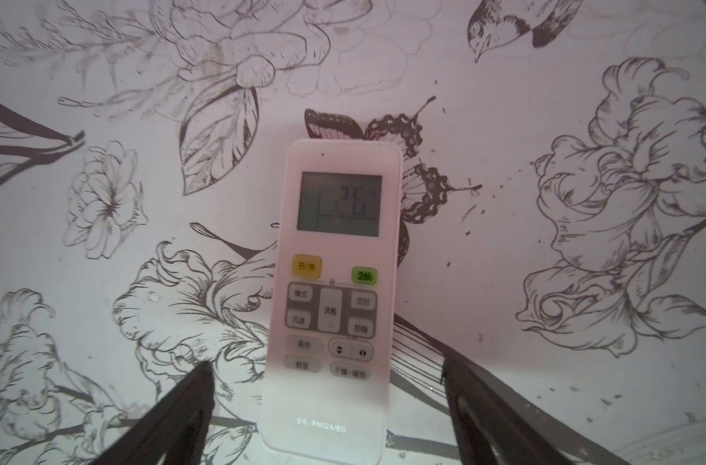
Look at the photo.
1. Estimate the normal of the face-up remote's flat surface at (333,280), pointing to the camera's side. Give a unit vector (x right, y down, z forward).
[-0.05, -0.07, -1.00]
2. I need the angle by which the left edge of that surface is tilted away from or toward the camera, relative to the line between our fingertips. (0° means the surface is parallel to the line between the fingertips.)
away from the camera by 9 degrees
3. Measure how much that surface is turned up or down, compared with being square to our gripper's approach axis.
up by 32 degrees
